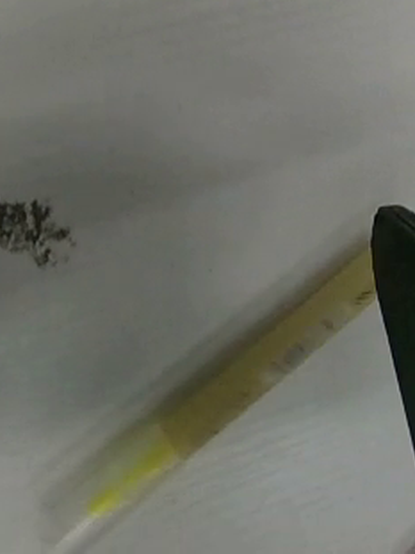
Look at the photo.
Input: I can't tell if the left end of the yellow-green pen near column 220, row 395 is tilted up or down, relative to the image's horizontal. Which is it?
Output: down
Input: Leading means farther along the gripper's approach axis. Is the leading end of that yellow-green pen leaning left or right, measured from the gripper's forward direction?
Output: right
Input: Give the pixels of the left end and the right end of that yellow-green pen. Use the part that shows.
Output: column 44, row 537 and column 379, row 265
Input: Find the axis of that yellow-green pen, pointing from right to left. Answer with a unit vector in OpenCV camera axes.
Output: (-0.79, 0.61, -0.02)
